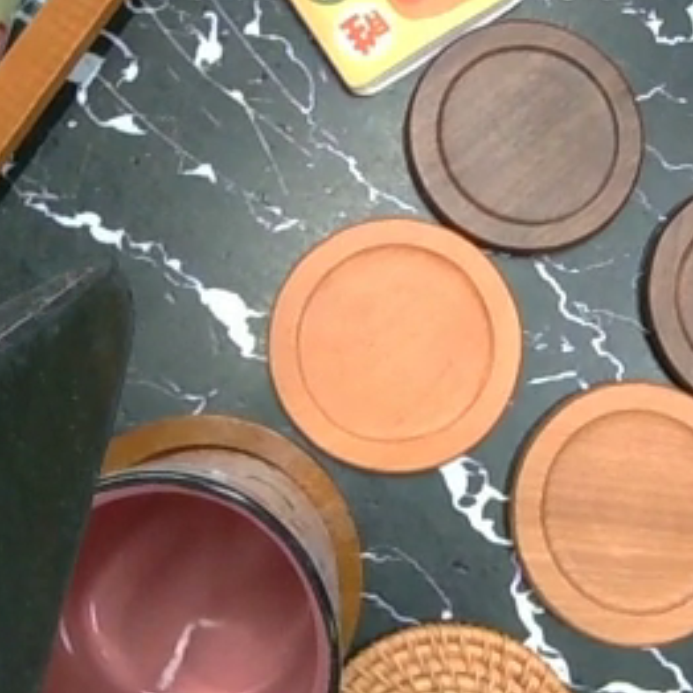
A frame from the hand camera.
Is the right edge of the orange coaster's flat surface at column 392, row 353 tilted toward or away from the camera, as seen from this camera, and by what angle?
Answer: 4 deg away.
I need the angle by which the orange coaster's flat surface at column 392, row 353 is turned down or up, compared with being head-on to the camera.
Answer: 3 deg up.
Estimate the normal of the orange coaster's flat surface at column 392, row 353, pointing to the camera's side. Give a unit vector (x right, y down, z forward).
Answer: (0.02, -0.06, -1.00)
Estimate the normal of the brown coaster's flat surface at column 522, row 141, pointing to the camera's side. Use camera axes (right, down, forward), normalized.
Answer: (0.02, -0.06, -1.00)
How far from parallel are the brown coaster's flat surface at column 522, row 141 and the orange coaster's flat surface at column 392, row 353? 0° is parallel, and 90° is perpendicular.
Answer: 0 deg.
